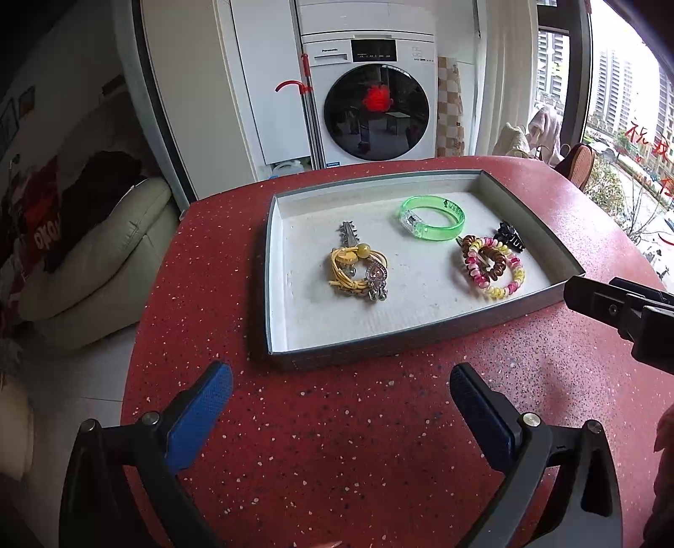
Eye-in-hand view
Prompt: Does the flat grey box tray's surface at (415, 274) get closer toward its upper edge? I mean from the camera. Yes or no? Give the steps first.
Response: Normal (right, down, forward): [-0.12, -0.68, -0.72]
Result: No

